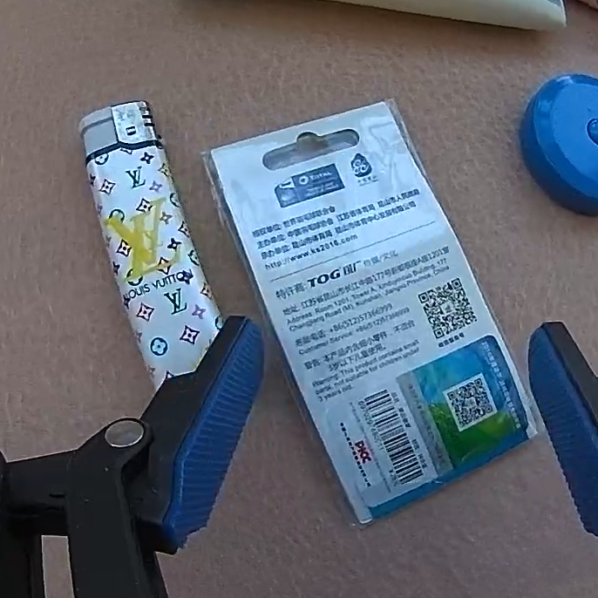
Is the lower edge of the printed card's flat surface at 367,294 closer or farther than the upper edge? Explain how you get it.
Normal (right, down, forward): [0.05, -0.19, -0.98]
Result: closer
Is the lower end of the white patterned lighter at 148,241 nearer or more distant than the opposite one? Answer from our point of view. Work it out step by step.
Ends: lower 190,374; upper 117,104
Axis, upper to lower (right, down, forward): [0.35, 0.92, -0.16]
Result: nearer
